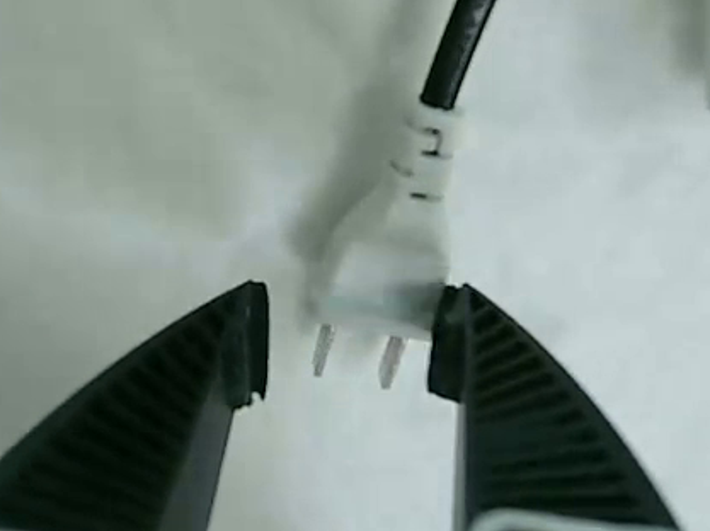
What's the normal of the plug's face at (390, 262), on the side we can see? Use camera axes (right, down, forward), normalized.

[0.06, 0.46, -0.89]

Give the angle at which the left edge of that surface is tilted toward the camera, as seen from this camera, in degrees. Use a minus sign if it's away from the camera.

7

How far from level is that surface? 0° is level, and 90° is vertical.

4 deg

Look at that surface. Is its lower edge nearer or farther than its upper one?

farther

